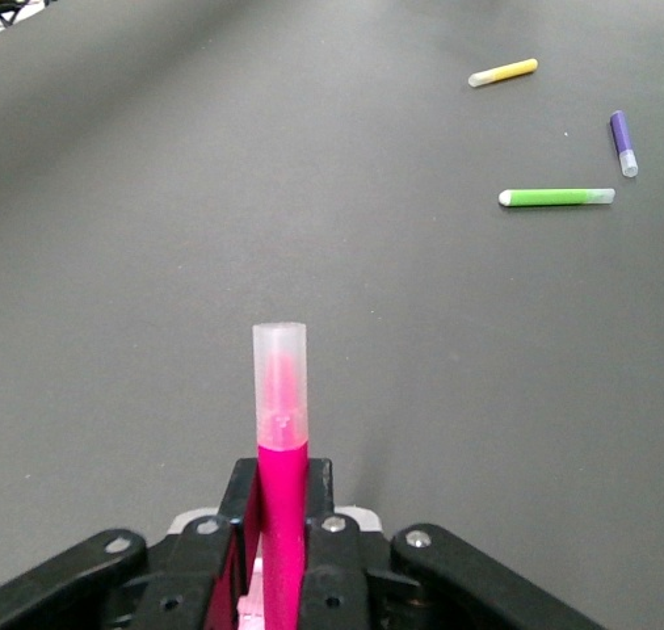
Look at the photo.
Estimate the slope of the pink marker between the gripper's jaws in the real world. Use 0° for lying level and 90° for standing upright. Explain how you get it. Ends: upper (280, 323); lower (284, 629)
Axis, lower to upper (right, down, forward): x=-0.01, y=-1.00, z=0.01
Up: x=0.15, y=-0.62, z=-0.77
Result: 38°.
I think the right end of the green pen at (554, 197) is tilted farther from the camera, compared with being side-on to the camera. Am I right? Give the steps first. Ends: right (614, 196); left (499, 198)
Axis, left to right (right, down, forward): x=0.97, y=-0.07, z=0.25
Result: Yes.
